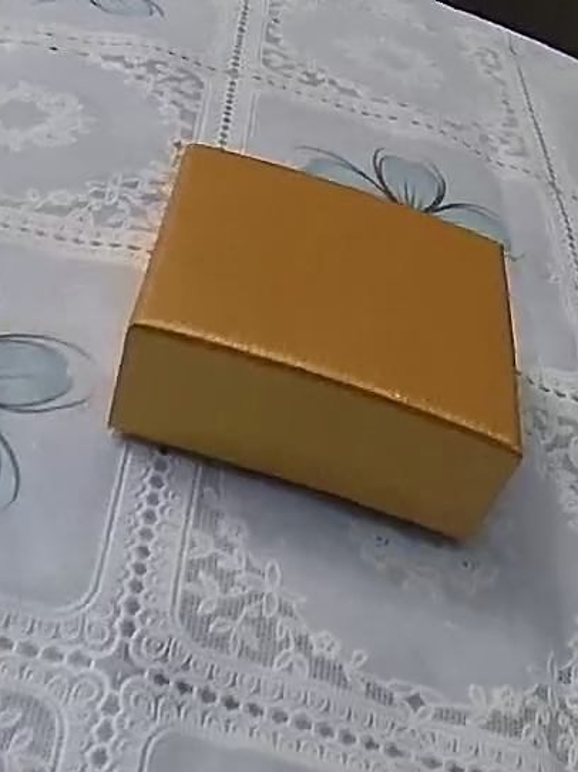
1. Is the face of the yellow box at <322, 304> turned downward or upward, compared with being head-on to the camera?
Up.
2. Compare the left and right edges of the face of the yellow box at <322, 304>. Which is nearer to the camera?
Left.
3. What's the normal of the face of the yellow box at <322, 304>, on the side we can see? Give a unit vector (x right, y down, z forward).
(0.29, -0.69, -0.66)
